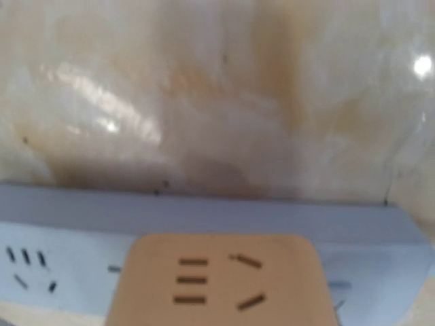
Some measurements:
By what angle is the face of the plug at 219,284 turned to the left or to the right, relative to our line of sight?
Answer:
4° to the right
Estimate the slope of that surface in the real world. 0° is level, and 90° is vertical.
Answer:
90°
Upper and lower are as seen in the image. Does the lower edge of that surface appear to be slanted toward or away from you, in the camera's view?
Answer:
toward me
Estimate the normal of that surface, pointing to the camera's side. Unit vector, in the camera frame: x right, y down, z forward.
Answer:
x=0.04, y=-0.88, z=-0.47
